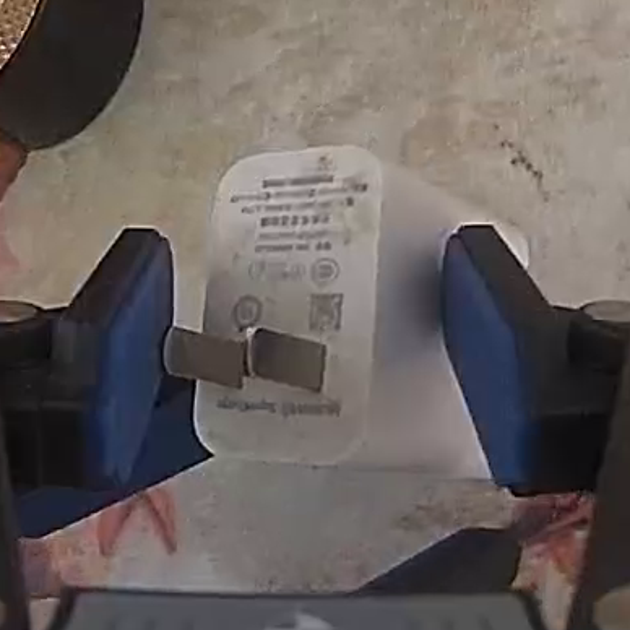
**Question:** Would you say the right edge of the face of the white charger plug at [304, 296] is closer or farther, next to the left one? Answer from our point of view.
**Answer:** Closer

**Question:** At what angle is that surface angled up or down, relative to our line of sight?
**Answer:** Up by 11°

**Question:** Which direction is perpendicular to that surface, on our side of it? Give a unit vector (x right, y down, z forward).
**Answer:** (-0.48, -0.15, -0.87)

